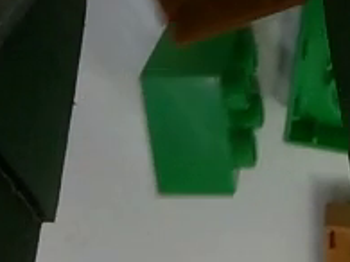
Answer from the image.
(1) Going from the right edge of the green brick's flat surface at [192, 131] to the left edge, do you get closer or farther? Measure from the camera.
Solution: farther
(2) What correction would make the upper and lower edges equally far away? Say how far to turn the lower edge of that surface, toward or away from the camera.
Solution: turn it toward the camera by 33 degrees
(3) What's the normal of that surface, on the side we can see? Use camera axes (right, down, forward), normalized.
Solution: x=-0.22, y=0.53, z=-0.82
